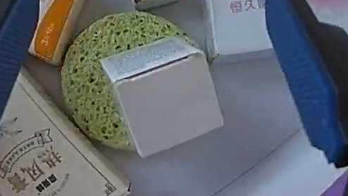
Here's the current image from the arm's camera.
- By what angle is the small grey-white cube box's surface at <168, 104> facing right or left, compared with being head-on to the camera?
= 18 deg right
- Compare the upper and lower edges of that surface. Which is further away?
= lower
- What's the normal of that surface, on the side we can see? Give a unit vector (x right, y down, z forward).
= (0.28, 0.47, -0.83)
